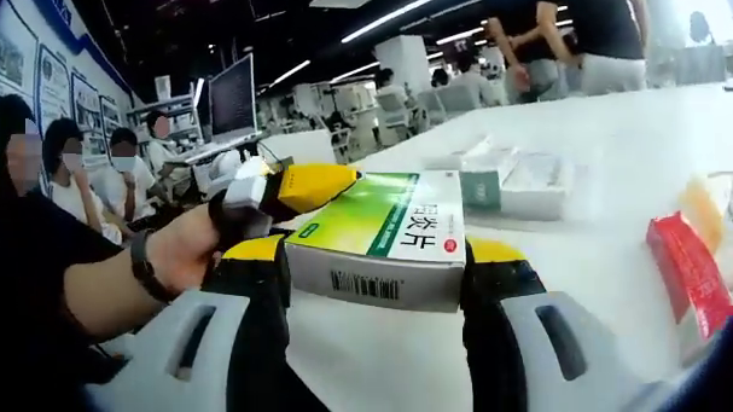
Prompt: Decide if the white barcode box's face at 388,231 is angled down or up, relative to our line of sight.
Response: up

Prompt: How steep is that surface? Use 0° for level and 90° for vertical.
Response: 10 degrees

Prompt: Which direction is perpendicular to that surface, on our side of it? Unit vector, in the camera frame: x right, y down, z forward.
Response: x=-0.07, y=-0.88, z=-0.47

